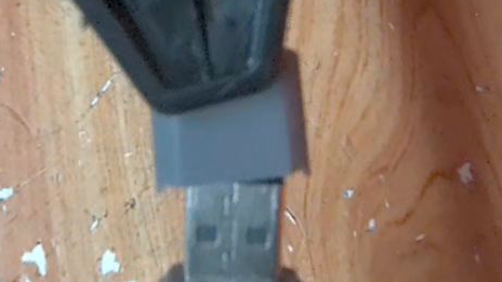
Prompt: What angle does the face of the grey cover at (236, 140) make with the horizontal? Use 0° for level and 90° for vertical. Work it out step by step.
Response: Normal (right, down, forward): [0.05, 0.25, -0.97]
Up: [0.10, -0.10, -0.99]
Result: 20°

